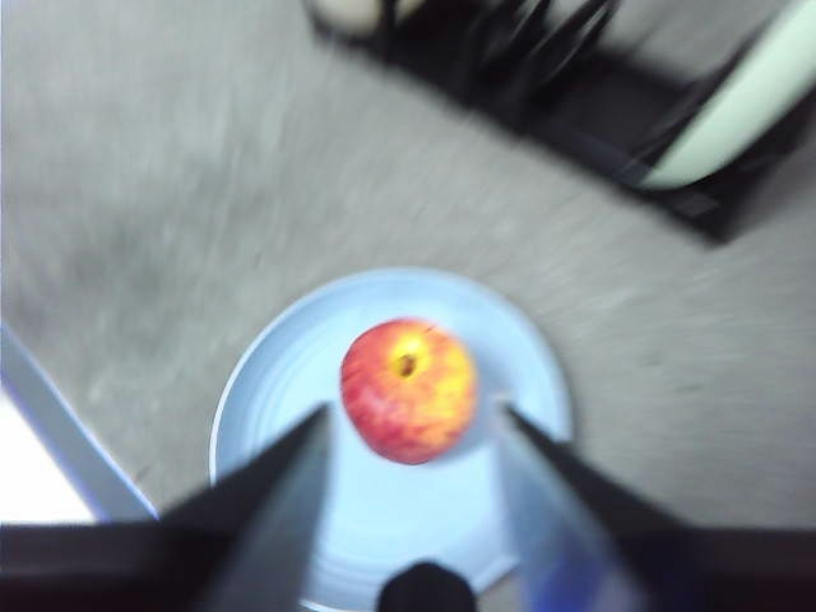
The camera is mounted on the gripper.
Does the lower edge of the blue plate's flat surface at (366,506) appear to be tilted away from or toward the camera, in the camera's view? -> Toward
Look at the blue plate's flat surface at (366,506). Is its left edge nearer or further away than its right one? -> Further away
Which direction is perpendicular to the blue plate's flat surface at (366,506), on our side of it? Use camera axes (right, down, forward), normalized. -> [-0.13, -0.50, -0.86]
